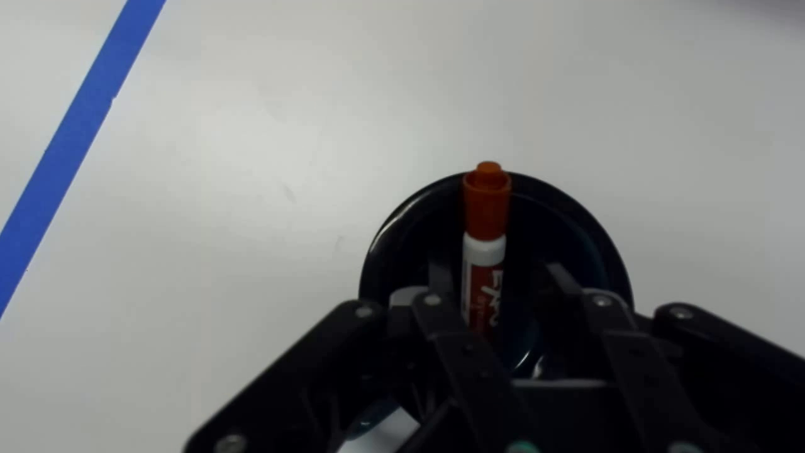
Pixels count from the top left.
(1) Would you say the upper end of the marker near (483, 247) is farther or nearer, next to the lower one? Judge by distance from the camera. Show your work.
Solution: Ends: upper (487, 161); lower (479, 334)
Axis, lower to upper (right, down, forward): x=-0.03, y=-0.90, z=-0.44
Result: nearer
